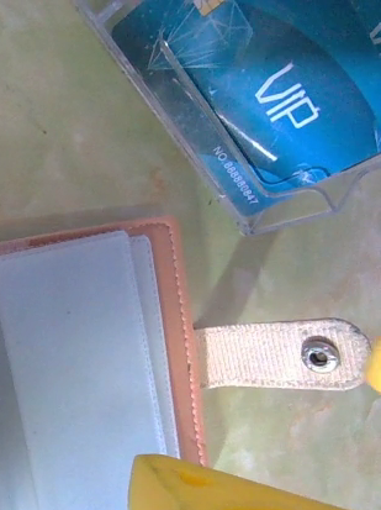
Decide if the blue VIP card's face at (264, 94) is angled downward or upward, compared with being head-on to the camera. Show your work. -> Normal (right, down, forward): (0.06, 0.56, -0.83)
Result: down
